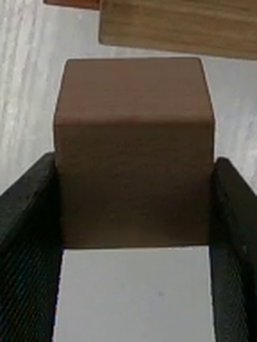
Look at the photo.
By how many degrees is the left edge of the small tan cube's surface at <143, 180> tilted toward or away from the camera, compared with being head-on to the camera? 0°
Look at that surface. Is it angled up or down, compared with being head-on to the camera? down
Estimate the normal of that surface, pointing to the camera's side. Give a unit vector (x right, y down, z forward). [-0.02, 0.57, -0.82]
